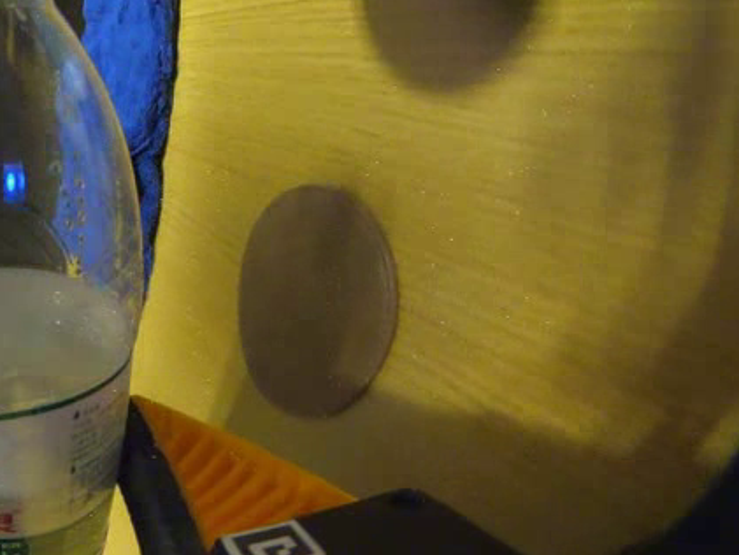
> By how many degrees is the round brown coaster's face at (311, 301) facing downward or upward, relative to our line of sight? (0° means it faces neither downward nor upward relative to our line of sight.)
4° down.
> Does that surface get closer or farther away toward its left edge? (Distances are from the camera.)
Farther away.
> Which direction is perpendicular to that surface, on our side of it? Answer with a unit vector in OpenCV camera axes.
x=-0.70, y=0.04, z=-0.71
